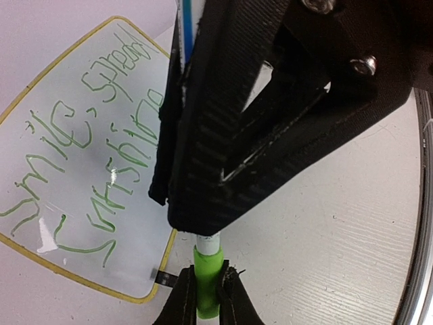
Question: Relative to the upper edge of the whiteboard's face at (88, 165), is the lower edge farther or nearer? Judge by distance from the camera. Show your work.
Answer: Normal (right, down, forward): x=0.71, y=-0.24, z=-0.66
Result: nearer

